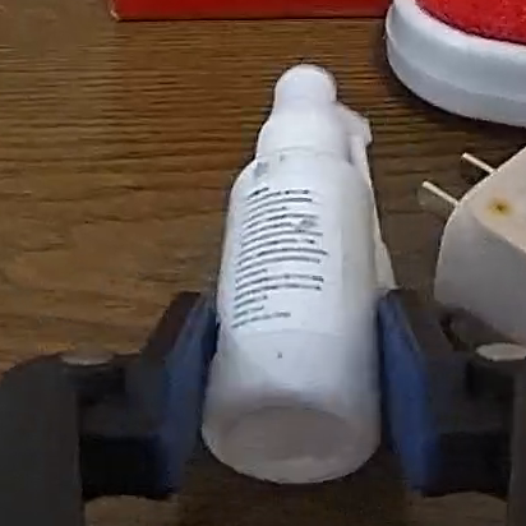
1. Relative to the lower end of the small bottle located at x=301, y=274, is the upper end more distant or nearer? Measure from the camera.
More distant
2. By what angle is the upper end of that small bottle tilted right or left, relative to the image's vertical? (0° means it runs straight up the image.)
Right by 5°
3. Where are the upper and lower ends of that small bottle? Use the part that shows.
x=320, y=66 and x=281, y=482
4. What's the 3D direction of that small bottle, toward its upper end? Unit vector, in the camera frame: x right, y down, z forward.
[0.10, -0.70, 0.71]
